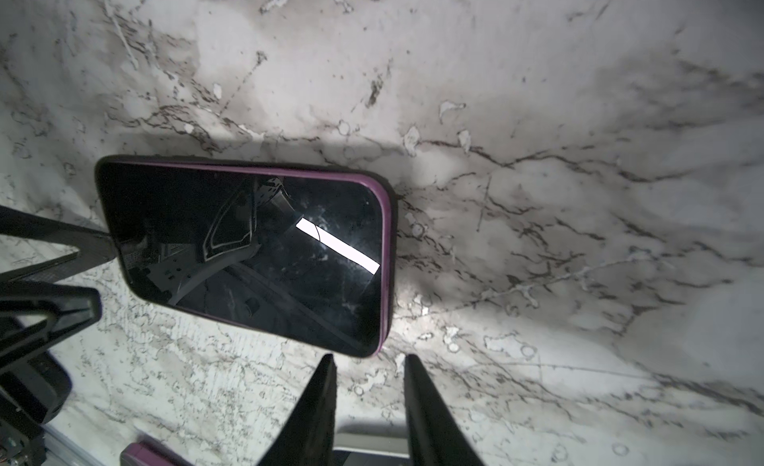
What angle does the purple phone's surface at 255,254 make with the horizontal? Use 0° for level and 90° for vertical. 2 deg.
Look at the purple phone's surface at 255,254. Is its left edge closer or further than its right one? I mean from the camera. Further.
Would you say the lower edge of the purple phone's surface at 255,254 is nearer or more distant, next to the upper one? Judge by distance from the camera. More distant.
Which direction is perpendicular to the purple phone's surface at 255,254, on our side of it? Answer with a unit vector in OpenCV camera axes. x=-0.23, y=0.34, z=-0.91
